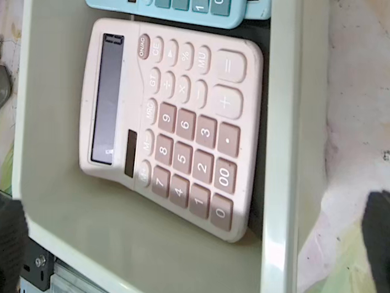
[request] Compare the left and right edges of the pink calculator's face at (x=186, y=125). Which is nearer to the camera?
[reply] The right edge.
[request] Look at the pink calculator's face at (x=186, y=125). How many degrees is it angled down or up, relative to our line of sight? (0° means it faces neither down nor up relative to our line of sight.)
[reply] Down by 12 degrees.
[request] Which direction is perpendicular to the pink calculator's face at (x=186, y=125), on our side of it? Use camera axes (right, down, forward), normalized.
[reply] [-0.58, 0.20, -0.79]
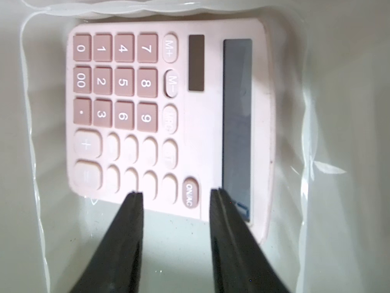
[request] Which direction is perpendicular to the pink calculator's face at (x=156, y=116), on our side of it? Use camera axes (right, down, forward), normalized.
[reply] [-0.22, 0.40, -0.89]
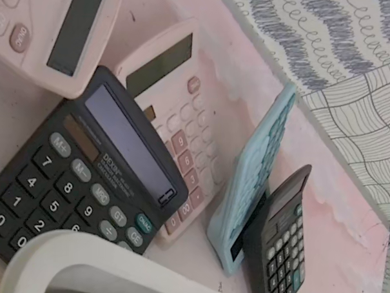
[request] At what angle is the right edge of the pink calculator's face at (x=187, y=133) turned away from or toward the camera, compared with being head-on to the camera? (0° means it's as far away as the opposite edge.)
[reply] Away from the camera by 53 degrees.
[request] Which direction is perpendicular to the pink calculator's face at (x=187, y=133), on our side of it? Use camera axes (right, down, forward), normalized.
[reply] [0.80, -0.12, -0.59]
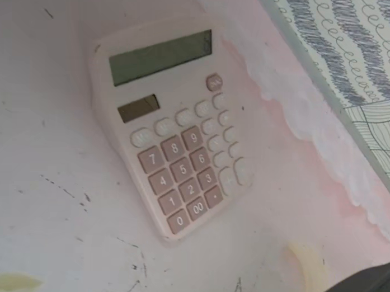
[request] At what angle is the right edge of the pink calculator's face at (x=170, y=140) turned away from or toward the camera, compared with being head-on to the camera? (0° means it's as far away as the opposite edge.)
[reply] Away from the camera by 38 degrees.
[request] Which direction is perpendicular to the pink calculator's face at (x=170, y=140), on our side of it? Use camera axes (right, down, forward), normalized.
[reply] [0.65, -0.02, -0.76]
